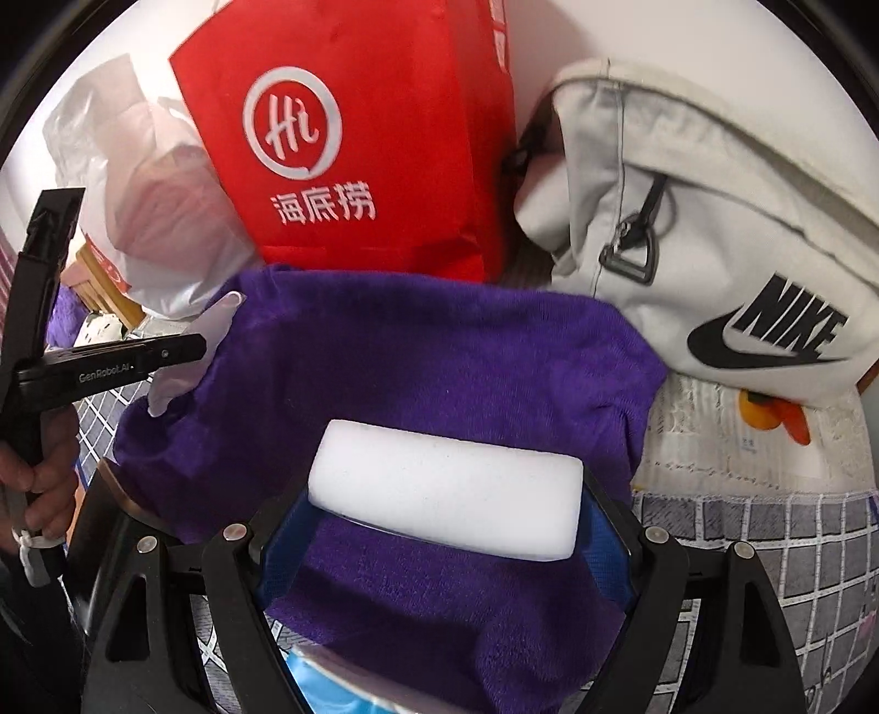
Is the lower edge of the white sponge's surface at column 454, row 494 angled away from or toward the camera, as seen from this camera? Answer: toward
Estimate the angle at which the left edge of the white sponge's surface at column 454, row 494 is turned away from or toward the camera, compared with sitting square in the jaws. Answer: away by 6 degrees
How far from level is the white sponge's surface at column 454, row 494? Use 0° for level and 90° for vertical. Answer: 4 degrees
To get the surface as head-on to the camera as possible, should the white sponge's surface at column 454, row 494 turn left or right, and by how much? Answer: turn it right by 4 degrees
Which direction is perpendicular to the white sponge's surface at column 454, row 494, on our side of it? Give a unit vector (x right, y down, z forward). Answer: x=-0.11, y=-0.56, z=-0.82
